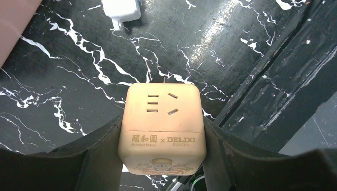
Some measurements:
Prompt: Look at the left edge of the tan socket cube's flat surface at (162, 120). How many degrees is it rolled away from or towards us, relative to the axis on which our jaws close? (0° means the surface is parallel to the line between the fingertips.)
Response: 0°

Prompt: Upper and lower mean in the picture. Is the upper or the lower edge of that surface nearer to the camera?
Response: The lower edge

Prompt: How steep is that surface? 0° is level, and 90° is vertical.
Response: 57°

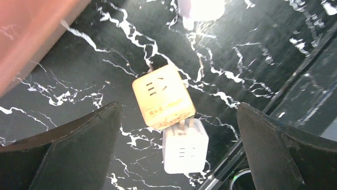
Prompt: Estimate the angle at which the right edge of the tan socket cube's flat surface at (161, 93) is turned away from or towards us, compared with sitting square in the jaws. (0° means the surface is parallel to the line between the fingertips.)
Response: Towards us by 5°

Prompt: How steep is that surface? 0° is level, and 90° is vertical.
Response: 45°

